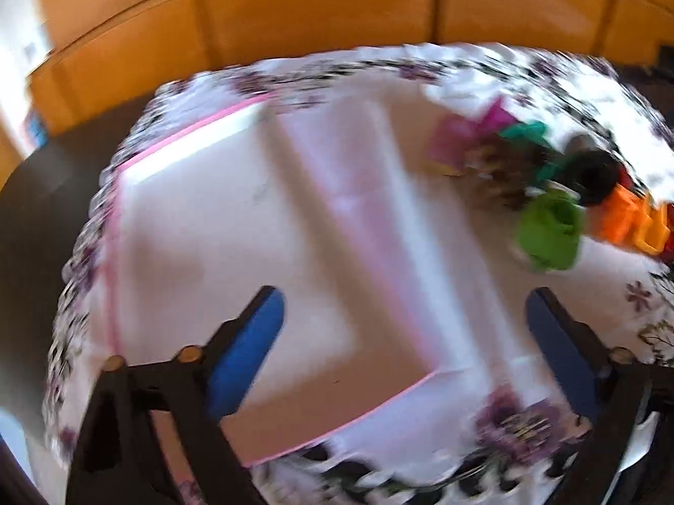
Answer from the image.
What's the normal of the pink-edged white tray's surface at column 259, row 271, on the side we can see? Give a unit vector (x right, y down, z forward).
x=-0.15, y=-0.49, z=-0.86

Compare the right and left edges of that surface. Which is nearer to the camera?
right

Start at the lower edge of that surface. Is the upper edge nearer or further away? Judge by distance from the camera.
further away

